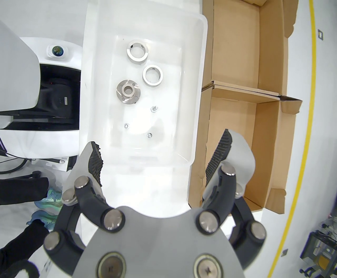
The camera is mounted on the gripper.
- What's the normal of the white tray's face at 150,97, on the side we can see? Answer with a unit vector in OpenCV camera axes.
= [0.22, 0.13, -0.97]
